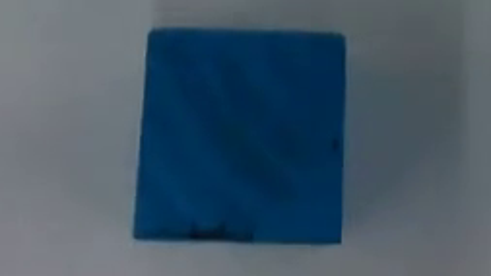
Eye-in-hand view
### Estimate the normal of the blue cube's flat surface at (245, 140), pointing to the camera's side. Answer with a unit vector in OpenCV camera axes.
x=0.02, y=-0.07, z=-1.00

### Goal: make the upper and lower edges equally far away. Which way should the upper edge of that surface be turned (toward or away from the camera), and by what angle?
turn it toward the camera by 4 degrees

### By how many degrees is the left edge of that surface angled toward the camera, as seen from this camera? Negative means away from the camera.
1

